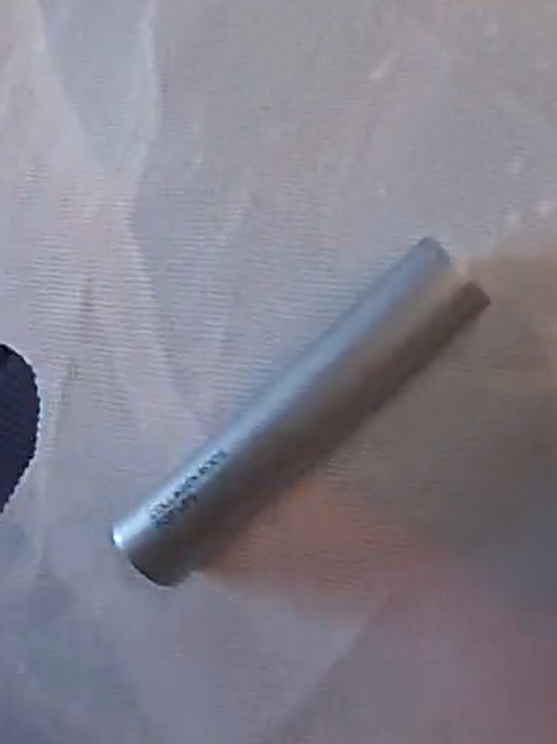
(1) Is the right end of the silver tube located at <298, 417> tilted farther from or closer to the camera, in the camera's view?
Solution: Closer to the camera
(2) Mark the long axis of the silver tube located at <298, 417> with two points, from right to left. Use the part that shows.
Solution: <457, 262> and <135, 566>
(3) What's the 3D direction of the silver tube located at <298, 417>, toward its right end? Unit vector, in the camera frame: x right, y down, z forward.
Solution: (0.71, -0.69, -0.16)
